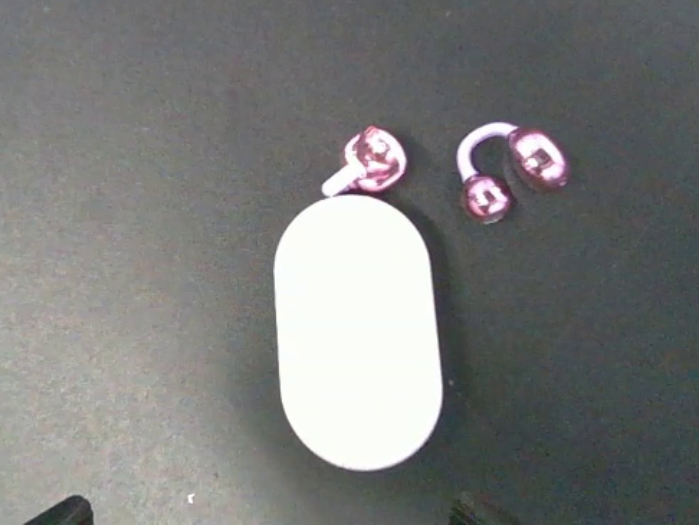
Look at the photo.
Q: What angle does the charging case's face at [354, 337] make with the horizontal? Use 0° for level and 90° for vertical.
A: 2 deg
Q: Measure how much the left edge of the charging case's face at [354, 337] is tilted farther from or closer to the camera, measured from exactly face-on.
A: closer to the camera by 6 deg
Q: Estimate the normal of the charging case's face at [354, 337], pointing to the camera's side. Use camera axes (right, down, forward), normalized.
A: x=0.10, y=-0.11, z=-0.99
